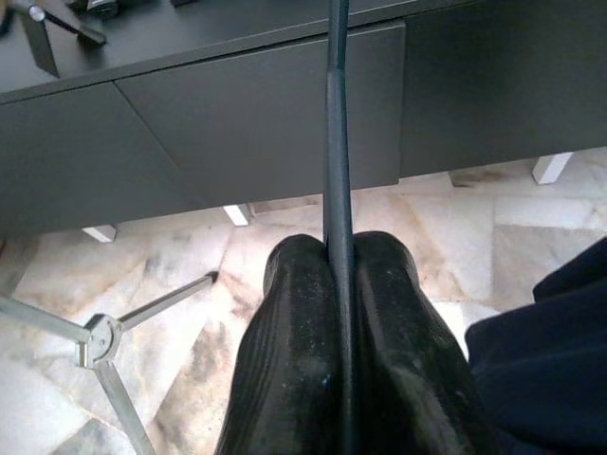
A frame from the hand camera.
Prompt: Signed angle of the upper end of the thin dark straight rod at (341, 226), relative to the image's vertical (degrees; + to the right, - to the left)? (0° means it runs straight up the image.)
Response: -3

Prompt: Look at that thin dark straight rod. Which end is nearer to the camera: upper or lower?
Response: Lower.

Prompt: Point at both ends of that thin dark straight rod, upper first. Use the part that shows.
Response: (330, 0) and (351, 454)

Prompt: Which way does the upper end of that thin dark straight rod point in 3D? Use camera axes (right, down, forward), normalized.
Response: [0.01, -0.85, 0.53]

